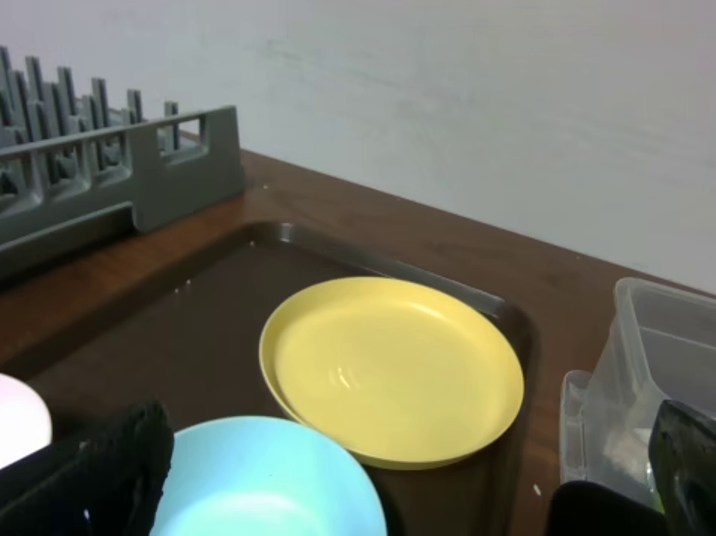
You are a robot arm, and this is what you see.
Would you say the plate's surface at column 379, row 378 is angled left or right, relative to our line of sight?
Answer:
Right.
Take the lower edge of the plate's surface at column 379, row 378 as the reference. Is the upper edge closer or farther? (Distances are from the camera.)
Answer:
Farther.
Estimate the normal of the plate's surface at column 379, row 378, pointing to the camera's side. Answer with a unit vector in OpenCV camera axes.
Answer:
(0.11, -0.83, -0.54)
